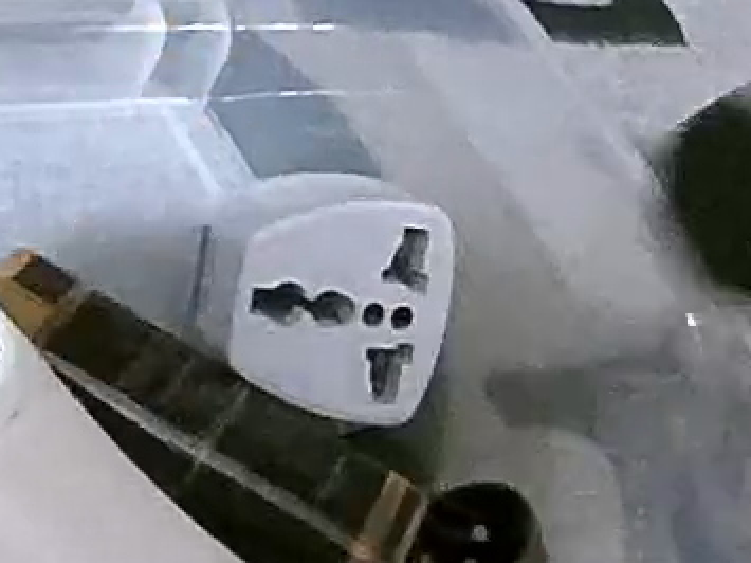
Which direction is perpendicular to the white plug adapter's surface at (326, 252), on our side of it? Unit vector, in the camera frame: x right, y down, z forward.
x=0.29, y=0.15, z=-0.95
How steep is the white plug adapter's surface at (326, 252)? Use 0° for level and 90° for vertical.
51°
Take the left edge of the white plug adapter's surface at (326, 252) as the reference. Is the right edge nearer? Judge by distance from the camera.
No
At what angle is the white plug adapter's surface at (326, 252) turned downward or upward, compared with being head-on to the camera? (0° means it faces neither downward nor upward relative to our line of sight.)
Downward by 8°
